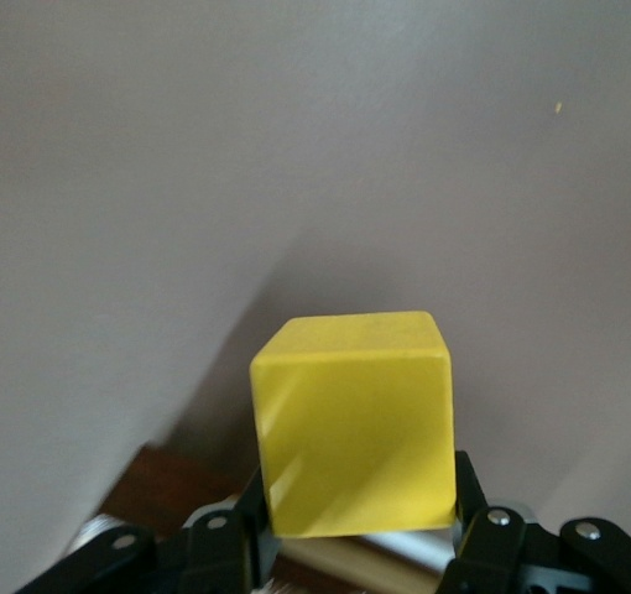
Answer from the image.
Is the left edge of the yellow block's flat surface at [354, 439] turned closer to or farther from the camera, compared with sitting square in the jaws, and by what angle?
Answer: 0°.
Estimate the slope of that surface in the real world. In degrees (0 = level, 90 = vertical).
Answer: 8°.
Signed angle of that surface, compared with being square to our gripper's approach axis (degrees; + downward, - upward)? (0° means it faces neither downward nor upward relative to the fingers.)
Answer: 4
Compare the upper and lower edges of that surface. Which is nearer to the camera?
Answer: The upper edge.
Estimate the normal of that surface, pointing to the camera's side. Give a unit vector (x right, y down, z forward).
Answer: (-0.15, 0.18, -0.97)
